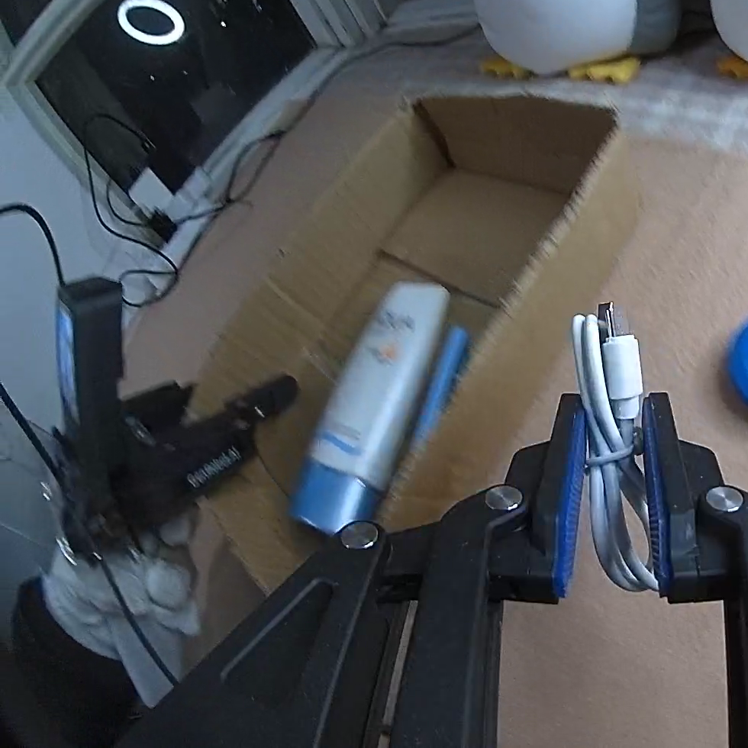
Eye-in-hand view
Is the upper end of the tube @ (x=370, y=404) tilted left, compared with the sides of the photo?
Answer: No
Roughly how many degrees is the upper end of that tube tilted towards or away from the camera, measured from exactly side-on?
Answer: Away by 19 degrees
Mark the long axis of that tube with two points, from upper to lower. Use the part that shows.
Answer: (x=424, y=277) and (x=326, y=534)
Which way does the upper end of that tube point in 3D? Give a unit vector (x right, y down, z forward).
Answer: x=0.38, y=-0.85, z=0.35
